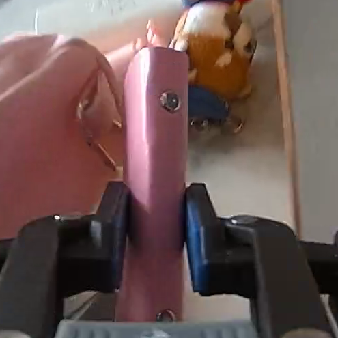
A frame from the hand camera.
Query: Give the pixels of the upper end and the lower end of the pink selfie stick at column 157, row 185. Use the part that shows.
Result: column 158, row 47 and column 155, row 321
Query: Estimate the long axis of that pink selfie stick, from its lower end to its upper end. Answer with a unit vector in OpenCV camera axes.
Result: [0.00, -0.97, 0.23]
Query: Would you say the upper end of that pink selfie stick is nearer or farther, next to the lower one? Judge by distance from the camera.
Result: Farther
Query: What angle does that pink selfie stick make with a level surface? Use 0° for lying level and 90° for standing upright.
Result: 10 degrees
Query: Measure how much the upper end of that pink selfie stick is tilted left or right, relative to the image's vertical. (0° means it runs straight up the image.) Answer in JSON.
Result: {"direction": "right", "degrees": 1}
